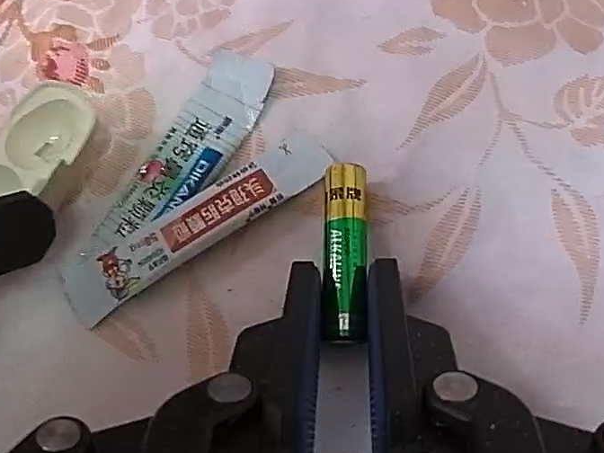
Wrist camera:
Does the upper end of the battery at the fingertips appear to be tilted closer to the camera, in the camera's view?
no
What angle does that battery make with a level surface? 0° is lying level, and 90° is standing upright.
4 degrees
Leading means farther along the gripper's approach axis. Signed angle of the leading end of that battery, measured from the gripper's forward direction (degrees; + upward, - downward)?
42
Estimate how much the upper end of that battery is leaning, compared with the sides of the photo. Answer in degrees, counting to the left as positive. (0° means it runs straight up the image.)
0
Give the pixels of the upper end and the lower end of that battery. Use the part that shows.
[344, 163] and [345, 342]
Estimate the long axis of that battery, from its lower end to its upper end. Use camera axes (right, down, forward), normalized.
x=0.03, y=-0.91, z=0.42
